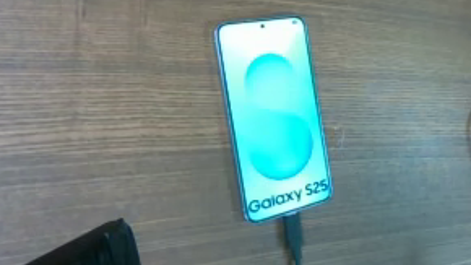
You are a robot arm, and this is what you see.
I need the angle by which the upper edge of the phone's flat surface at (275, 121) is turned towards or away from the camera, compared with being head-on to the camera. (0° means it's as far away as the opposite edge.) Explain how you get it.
Normal (right, down, forward): (0.28, 0.05, -0.96)
Result: 2° towards the camera

